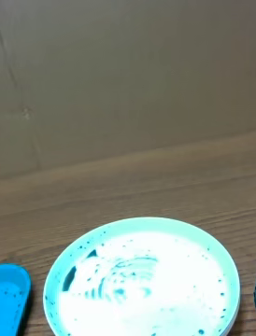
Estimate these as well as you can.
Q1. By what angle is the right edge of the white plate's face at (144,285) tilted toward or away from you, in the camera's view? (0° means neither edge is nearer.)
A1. 8° toward.

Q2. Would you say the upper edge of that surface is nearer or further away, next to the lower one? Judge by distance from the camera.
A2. Further away.

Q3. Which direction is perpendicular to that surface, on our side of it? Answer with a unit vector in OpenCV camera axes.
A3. [-0.14, -0.88, -0.46]

